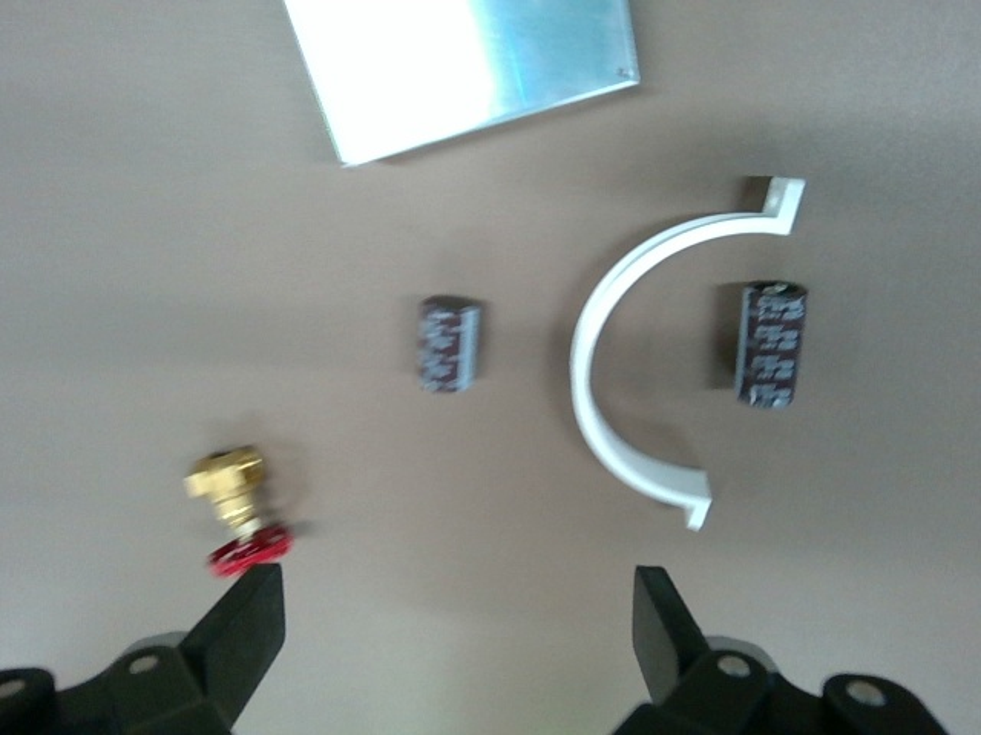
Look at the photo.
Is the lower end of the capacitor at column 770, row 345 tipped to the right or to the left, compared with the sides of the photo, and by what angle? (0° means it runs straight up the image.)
4° to the left
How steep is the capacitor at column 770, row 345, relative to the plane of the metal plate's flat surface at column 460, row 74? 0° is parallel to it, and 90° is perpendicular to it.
4°
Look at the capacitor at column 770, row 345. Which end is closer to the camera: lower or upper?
the upper end
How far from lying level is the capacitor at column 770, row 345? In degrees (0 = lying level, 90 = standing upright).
2°
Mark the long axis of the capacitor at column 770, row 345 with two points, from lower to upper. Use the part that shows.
column 765, row 408 and column 774, row 282
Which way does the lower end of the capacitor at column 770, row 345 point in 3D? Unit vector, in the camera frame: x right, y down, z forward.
[0.11, 0.93, 0.36]
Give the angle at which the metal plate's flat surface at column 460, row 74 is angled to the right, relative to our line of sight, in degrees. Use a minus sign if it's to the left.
-6
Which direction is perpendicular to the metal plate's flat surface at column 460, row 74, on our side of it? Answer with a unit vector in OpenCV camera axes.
[-0.06, 0.43, -0.90]
